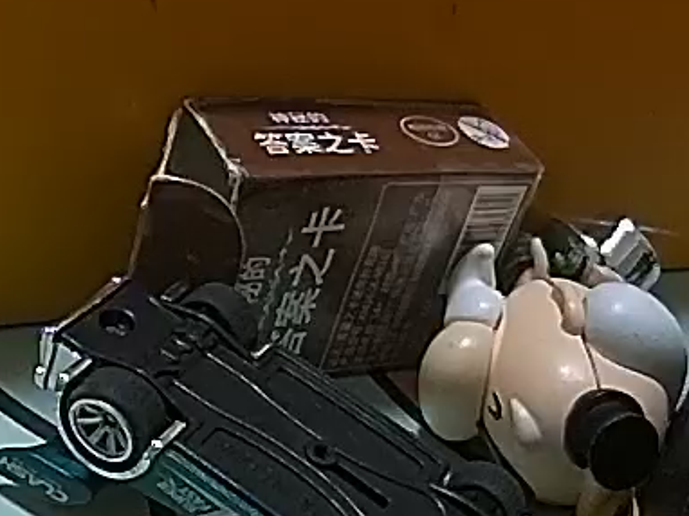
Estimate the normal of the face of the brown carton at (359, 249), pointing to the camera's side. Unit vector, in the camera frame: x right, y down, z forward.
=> (0.47, 0.54, -0.70)
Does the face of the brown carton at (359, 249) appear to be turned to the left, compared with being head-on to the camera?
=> no
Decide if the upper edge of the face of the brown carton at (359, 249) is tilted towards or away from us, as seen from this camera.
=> towards
